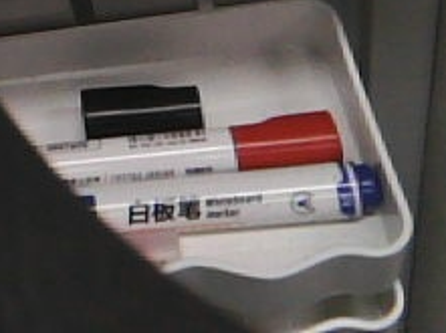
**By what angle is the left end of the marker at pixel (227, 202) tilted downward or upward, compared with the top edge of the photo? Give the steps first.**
Ends: left (84, 214); right (381, 188)
Result: downward by 5°

